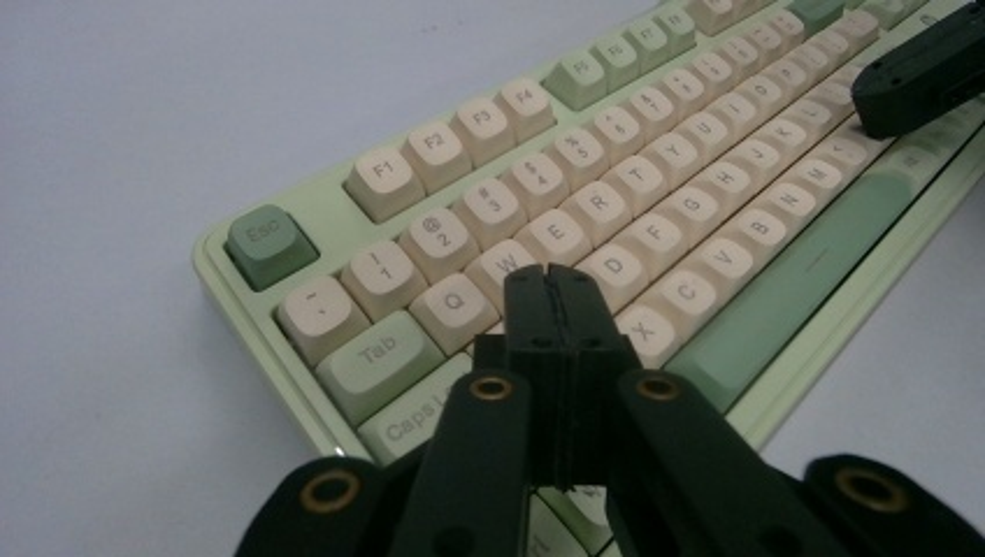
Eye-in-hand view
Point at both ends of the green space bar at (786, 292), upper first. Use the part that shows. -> (899, 175) and (690, 390)
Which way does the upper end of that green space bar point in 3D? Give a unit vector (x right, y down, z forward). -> [0.76, -0.53, 0.39]
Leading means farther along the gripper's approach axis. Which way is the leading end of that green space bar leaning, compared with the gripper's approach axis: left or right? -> right
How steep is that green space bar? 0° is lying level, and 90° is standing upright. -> 1°
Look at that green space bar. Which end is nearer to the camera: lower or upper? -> lower
